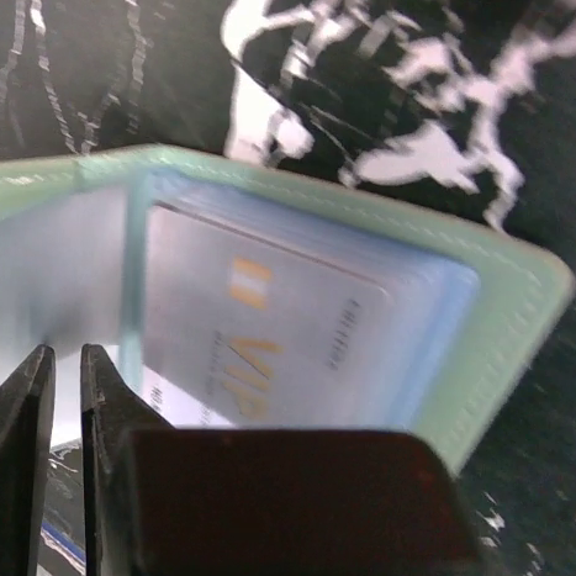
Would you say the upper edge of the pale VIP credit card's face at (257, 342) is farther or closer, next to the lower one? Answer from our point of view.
Closer
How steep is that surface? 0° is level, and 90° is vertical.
4°
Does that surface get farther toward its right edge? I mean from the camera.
No
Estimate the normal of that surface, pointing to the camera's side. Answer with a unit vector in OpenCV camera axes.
[-0.39, 0.44, -0.81]
